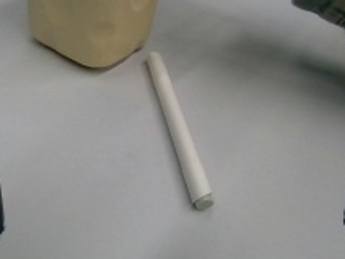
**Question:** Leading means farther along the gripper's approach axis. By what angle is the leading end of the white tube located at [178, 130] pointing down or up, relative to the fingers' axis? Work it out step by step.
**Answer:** Ends: upper [152, 52]; lower [205, 208]
Axis, lower to upper (right, down, forward): (-0.22, -0.70, 0.68)
Fingers: (-0.08, -0.29, 0.95)
Result: Up by 28°

